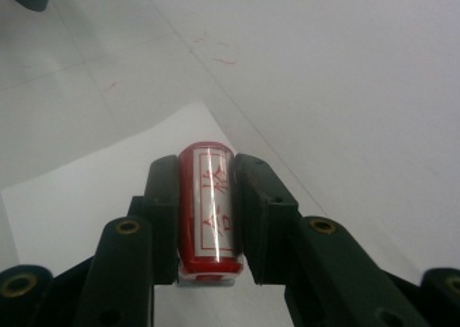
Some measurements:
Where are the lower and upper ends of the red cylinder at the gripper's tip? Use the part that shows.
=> (211, 281) and (204, 142)
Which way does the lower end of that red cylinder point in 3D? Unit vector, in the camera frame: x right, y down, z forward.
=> [0.08, 0.90, -0.43]
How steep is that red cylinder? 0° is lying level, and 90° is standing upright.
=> 6°
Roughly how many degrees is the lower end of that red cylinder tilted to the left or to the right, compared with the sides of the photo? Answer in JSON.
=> {"direction": "right", "degrees": 3}
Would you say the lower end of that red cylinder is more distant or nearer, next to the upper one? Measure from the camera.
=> nearer
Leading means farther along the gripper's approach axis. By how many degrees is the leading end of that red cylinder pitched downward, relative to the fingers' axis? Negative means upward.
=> -46
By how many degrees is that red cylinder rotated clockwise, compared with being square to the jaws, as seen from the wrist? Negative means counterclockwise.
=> -1
